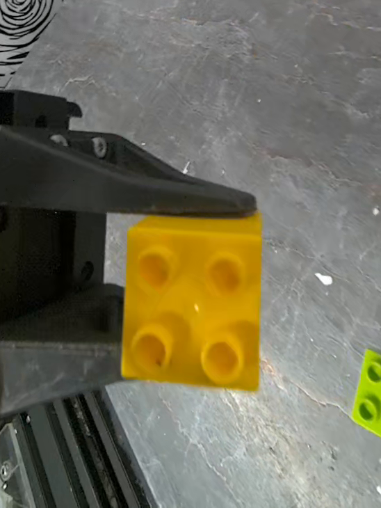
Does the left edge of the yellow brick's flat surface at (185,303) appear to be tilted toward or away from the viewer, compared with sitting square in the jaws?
away from the viewer
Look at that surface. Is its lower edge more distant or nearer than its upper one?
more distant
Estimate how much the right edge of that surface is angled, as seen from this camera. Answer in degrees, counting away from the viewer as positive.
-11
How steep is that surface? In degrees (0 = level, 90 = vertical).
33 deg
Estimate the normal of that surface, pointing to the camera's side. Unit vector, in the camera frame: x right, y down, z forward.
[-0.17, 0.24, -0.96]
